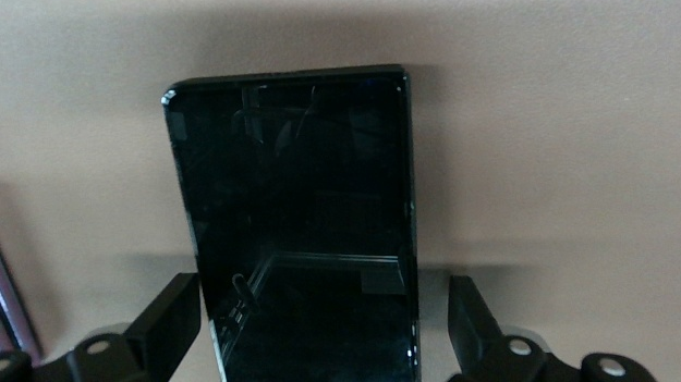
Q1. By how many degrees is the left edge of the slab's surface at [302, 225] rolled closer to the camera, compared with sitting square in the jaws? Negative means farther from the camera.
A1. -4

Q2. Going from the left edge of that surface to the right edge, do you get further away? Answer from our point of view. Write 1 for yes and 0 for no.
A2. 0

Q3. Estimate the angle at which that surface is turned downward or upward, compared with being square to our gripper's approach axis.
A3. Down by 12°

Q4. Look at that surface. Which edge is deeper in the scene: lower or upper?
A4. Lower

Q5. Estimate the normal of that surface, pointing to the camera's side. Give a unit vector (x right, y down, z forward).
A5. (-0.10, 0.44, -0.89)

